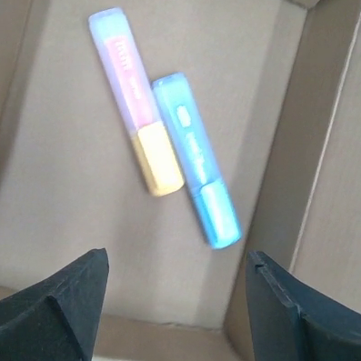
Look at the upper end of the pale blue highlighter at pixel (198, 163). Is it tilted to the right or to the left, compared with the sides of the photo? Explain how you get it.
Ends: upper (167, 76); lower (228, 246)
Result: To the left

